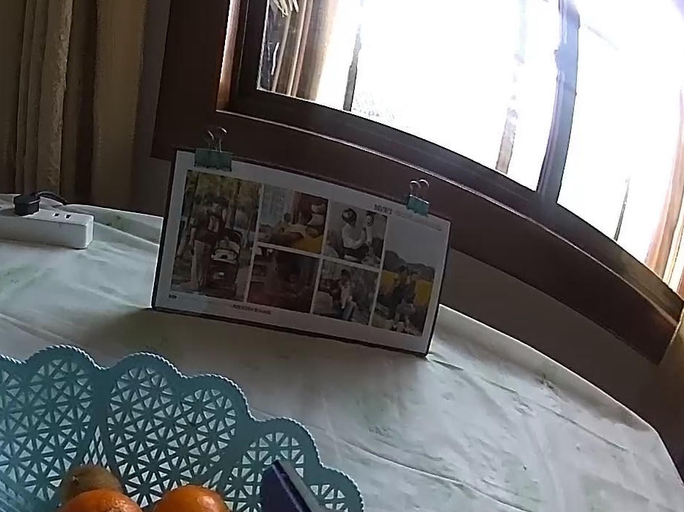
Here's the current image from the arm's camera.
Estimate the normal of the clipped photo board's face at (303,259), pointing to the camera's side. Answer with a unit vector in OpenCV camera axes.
[0.42, 0.05, -0.91]
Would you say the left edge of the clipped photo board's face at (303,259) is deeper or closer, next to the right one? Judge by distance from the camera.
closer
